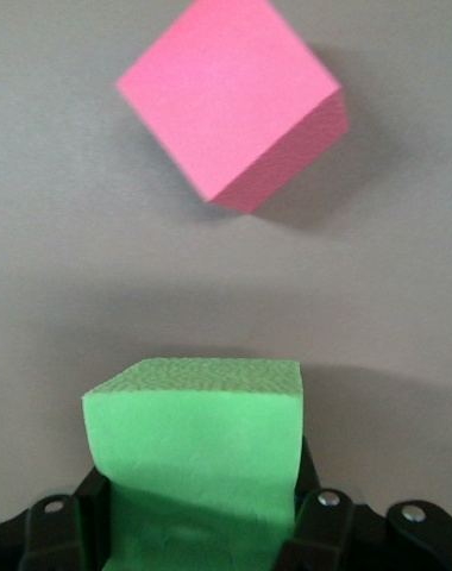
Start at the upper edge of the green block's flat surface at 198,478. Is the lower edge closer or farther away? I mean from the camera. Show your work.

Normal (right, down, forward): [-0.13, 0.13, -0.98]
Result: Farther away

